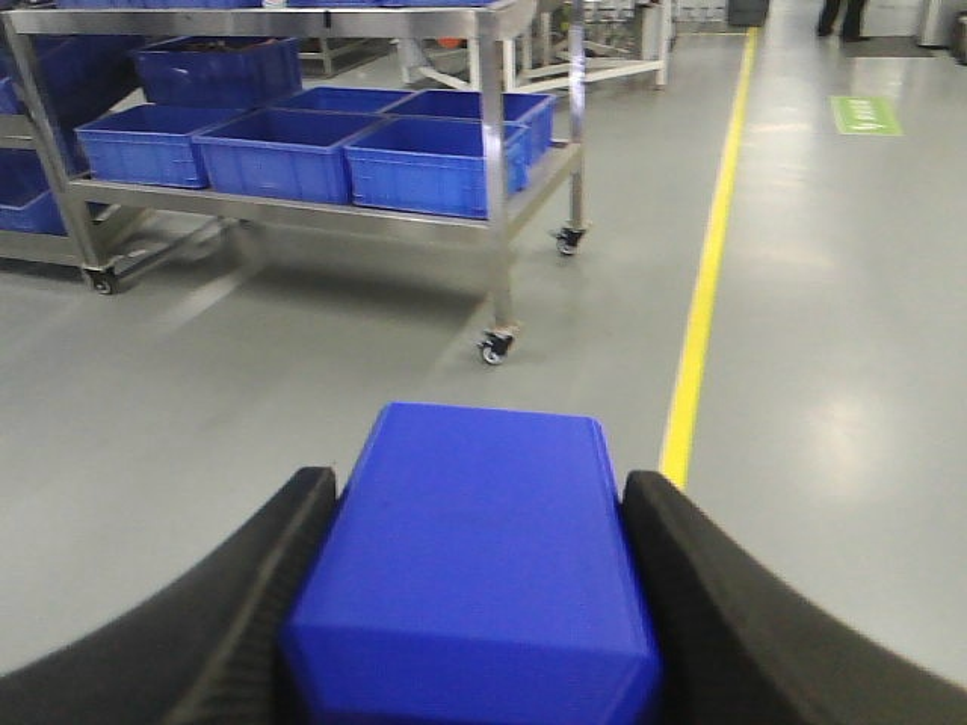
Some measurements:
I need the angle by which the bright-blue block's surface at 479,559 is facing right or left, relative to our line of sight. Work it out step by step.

Normal (right, down, forward): x=0.03, y=-0.92, z=-0.40
Result: right by 2 deg

